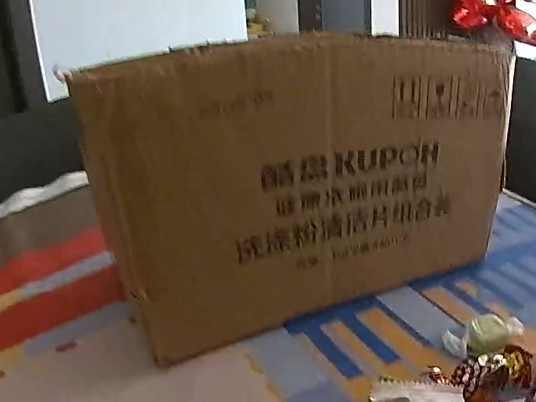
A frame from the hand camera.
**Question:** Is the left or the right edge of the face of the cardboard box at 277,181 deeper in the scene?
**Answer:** Right

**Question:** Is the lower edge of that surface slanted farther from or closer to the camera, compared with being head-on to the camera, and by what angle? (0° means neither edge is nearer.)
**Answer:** 19° farther

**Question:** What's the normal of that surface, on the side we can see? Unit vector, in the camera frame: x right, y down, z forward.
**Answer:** (0.40, 0.33, -0.86)

